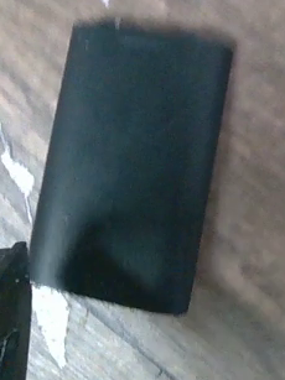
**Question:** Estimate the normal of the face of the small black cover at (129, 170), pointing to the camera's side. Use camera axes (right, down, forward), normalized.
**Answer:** (-0.27, 0.08, -0.96)

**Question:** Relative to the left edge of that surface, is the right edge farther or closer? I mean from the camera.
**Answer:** Closer.

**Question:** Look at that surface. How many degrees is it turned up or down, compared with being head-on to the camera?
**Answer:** 2 degrees down.

